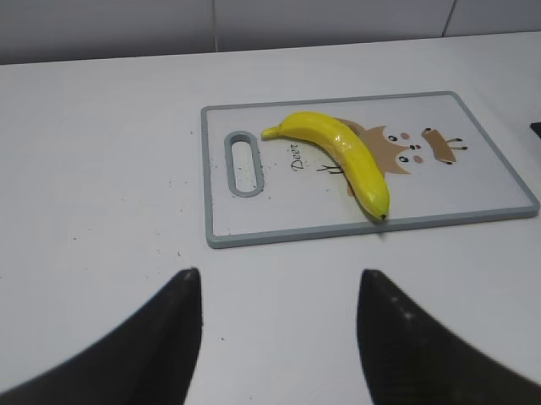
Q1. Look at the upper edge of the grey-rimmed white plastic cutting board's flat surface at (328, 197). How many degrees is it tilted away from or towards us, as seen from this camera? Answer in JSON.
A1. {"direction": "away", "degrees": 41}

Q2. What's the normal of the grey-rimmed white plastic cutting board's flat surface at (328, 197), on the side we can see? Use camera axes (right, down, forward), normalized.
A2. (0.02, -0.64, -0.77)

